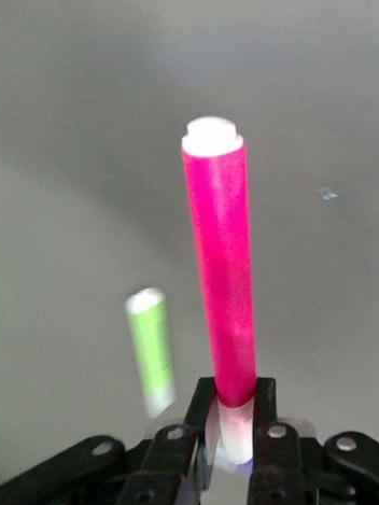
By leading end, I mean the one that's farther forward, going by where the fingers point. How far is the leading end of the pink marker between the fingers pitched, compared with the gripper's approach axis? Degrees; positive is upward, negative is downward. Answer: -59
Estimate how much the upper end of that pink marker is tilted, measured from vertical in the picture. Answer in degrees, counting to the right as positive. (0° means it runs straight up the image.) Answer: -6
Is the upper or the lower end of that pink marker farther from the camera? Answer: The lower end
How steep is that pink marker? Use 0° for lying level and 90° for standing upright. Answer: 3°
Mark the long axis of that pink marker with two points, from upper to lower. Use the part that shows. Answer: (207, 116) and (244, 462)
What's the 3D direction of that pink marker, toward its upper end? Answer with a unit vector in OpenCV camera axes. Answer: (-0.13, -0.82, -0.55)
